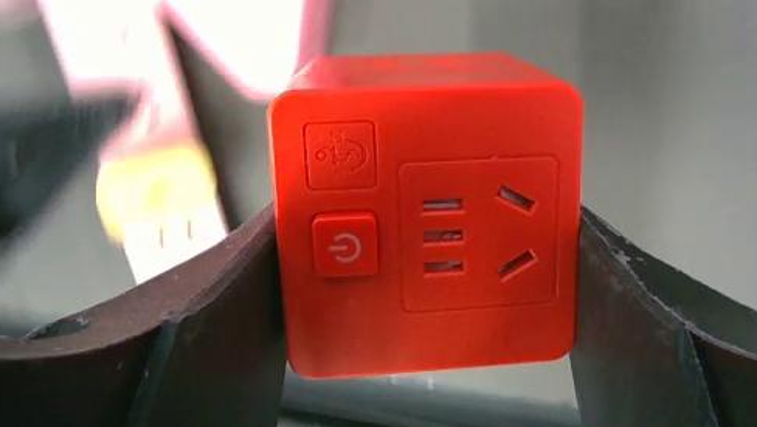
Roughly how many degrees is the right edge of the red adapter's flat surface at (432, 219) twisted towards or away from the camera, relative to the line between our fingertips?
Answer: 5° away
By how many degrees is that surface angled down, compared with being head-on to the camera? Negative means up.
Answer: 20
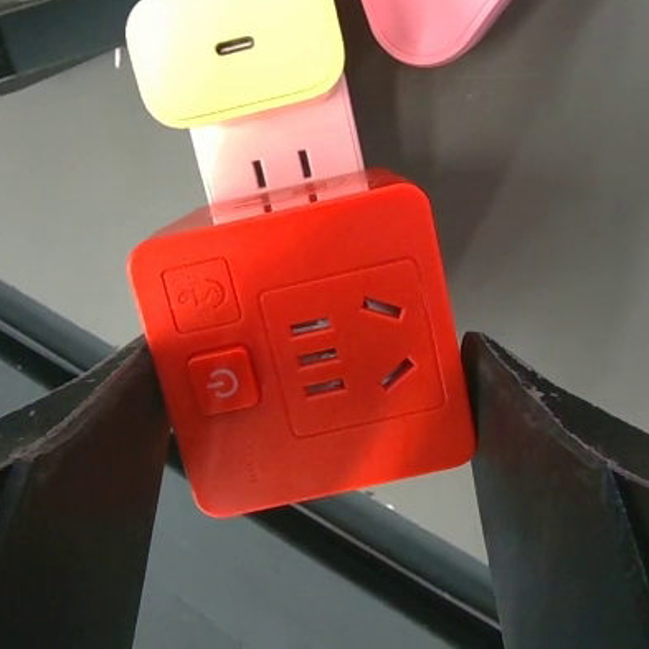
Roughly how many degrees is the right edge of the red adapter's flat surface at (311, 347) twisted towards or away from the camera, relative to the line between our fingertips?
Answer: 2° towards
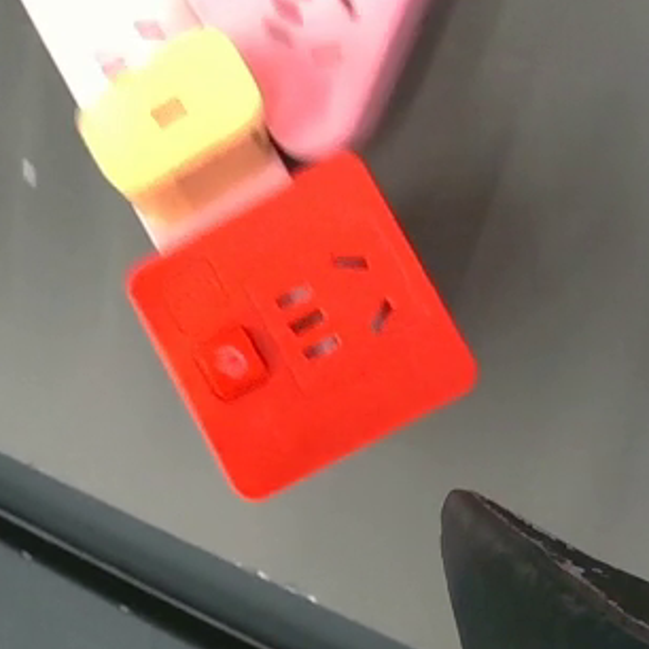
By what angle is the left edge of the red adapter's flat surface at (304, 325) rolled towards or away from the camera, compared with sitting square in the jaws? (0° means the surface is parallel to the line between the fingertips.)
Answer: 8° away
